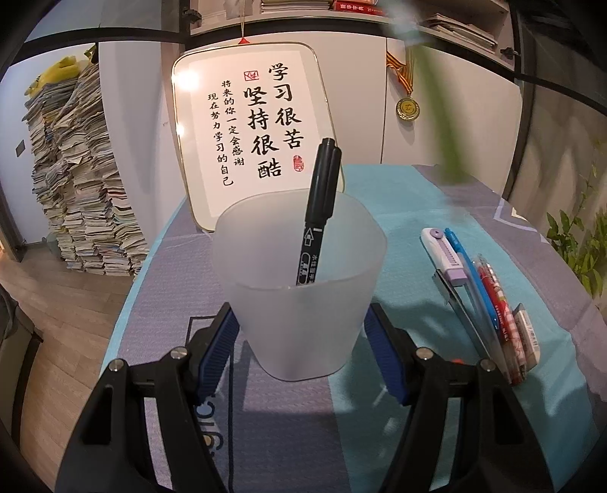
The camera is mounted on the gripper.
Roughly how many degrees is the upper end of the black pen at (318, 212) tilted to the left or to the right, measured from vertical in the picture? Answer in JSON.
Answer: {"direction": "right", "degrees": 12}
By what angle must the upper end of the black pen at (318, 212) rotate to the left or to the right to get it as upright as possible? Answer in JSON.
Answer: {"turn": "left", "degrees": 12}
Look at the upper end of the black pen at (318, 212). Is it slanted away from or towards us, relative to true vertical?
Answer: Away
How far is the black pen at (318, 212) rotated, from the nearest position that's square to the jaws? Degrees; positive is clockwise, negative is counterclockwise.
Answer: 10
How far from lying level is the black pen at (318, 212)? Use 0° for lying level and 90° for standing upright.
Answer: 63 degrees
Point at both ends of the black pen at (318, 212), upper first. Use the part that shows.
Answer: (333, 139) and (302, 286)
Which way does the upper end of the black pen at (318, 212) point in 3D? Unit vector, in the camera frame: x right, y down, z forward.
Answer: (0.19, -0.95, -0.26)
